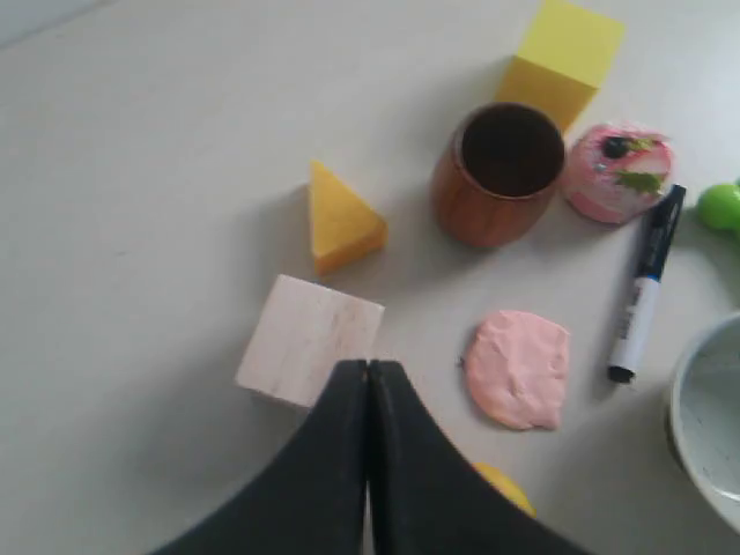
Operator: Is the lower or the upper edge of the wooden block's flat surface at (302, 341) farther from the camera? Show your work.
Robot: Normal (right, down, forward): x=0.03, y=-0.32, z=-0.95
Result: the upper edge
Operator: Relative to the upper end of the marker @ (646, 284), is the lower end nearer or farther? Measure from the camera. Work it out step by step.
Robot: Ends: lower (620, 383); upper (673, 184)
Axis, upper to lower (right, down, forward): x=-0.41, y=0.84, z=-0.36
Result: nearer
